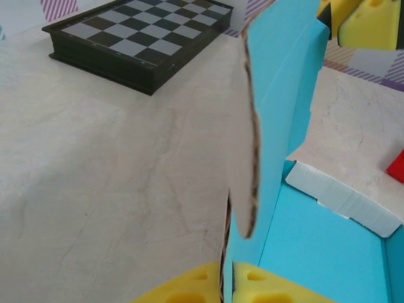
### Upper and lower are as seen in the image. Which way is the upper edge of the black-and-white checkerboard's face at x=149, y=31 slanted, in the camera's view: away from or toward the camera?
away

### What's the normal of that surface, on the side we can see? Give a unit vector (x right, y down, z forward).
(0.13, -0.72, -0.69)

